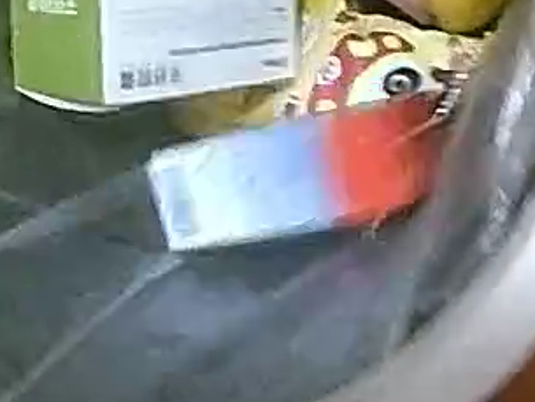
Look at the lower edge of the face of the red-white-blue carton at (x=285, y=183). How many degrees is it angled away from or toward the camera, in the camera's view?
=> toward by 6 deg
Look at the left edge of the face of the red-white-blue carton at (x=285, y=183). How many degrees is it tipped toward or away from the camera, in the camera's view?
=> away by 7 deg
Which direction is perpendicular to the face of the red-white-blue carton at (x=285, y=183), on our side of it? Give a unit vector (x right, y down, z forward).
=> (-0.14, -0.09, -0.99)
